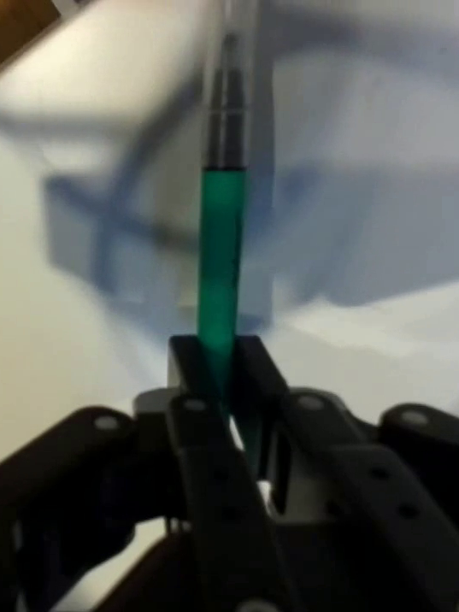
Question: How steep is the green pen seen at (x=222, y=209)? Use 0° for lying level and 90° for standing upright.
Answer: 23°

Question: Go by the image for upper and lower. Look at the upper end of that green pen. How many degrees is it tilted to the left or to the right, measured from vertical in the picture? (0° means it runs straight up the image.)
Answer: right by 2°

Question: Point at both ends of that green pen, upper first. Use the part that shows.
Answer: (x=230, y=0) and (x=215, y=398)

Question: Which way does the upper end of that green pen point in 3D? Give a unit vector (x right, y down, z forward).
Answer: (0.04, -0.99, -0.13)

